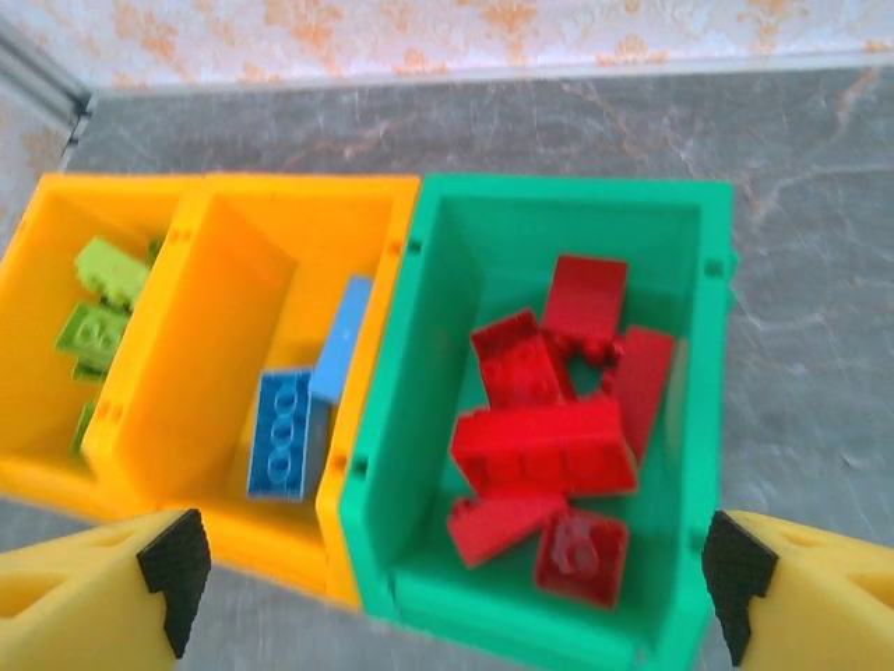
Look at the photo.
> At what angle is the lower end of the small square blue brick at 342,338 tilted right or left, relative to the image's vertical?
18° left
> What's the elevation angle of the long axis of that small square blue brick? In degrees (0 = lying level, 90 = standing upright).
1°
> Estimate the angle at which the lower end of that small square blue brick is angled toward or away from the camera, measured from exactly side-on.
13° toward the camera
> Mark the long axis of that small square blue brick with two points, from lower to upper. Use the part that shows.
322,401 and 363,277
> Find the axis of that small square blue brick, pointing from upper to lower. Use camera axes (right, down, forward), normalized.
(-0.25, 0.93, -0.27)
